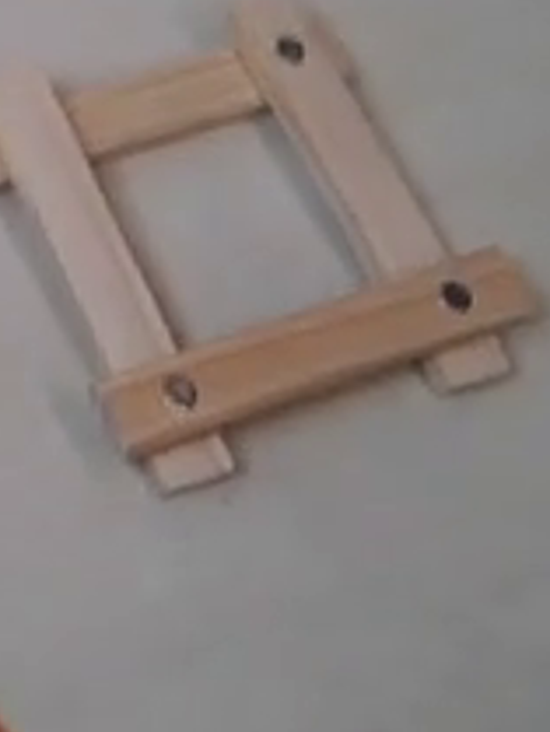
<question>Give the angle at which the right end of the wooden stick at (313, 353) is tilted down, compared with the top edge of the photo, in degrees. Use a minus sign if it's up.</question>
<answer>-19</answer>
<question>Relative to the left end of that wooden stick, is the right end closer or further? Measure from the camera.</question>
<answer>further</answer>
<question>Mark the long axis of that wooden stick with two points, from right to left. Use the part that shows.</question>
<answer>(529, 277) and (112, 424)</answer>
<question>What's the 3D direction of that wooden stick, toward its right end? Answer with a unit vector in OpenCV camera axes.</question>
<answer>(0.82, -0.32, 0.48)</answer>
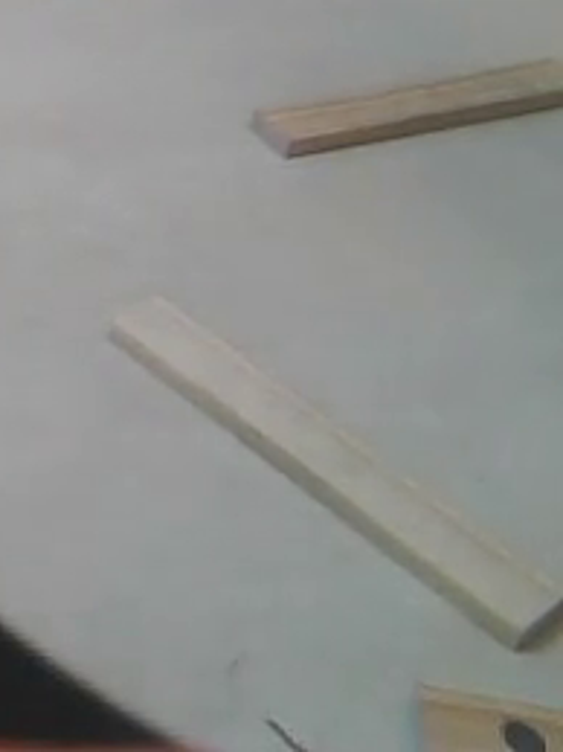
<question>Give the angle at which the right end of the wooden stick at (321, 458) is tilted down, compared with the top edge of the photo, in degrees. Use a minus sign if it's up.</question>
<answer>38</answer>
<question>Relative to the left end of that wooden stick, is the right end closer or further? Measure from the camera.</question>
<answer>closer</answer>
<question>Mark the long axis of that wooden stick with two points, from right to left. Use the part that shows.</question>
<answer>(544, 632) and (125, 307)</answer>
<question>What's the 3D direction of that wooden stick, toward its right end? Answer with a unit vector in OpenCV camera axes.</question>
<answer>(0.73, 0.56, -0.39)</answer>
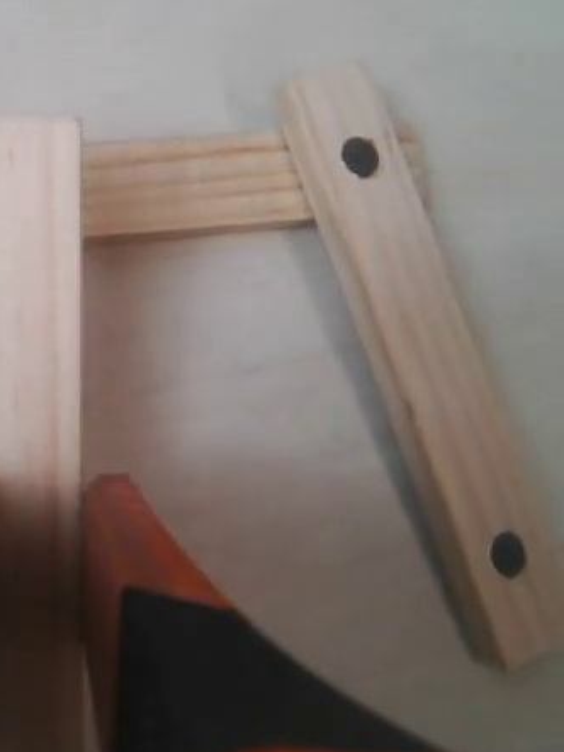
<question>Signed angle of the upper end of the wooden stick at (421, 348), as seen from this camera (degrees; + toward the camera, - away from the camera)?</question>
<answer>-3</answer>
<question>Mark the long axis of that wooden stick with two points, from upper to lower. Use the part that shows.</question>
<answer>(319, 71) and (536, 661)</answer>
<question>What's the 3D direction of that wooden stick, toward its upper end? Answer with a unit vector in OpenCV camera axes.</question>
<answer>(-0.29, -0.95, 0.05)</answer>
